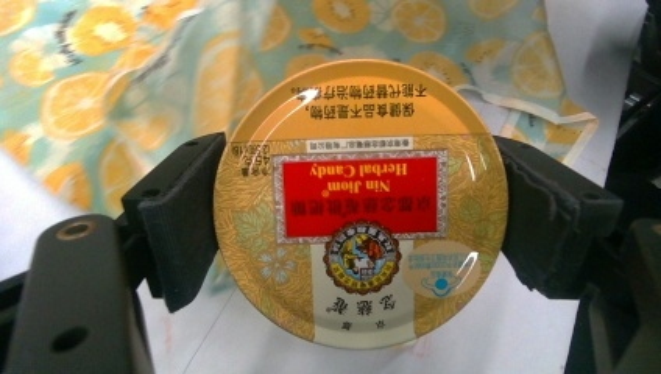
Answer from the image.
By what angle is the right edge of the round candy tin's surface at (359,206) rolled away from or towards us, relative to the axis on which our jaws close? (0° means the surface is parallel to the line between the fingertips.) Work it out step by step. Normal (right, down, forward): (0.03, 0.06, -1.00)
Line between the fingertips: (1.00, 0.00, 0.00)
Result: away by 2 degrees
